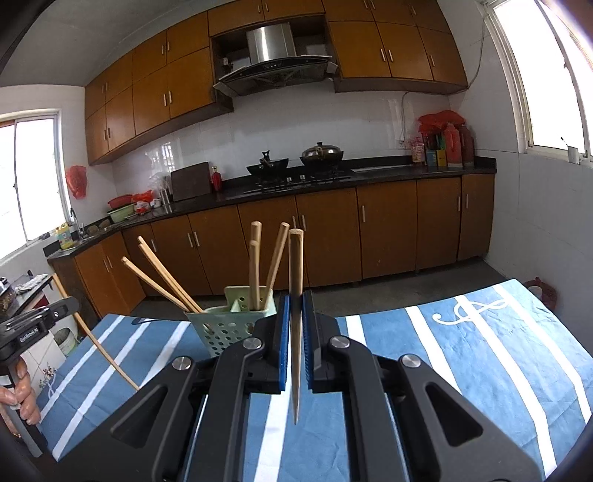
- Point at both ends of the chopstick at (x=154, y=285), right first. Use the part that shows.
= (x=189, y=311) and (x=121, y=258)
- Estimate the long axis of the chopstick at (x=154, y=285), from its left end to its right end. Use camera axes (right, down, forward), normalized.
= (0.44, 0.64, 0.63)
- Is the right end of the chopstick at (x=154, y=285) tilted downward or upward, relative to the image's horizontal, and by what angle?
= 38° downward.
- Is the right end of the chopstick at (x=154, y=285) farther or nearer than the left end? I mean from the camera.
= Farther.
